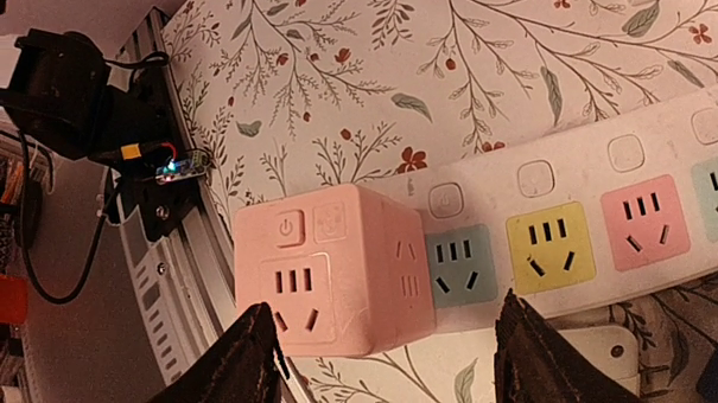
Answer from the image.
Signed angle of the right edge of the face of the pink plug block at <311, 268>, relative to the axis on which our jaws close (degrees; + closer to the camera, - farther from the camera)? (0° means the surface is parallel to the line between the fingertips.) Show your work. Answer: Normal (right, down, forward): [-0.46, -0.21, -0.86]
Line between the fingertips: [1.00, -0.02, -0.07]
Result: 23
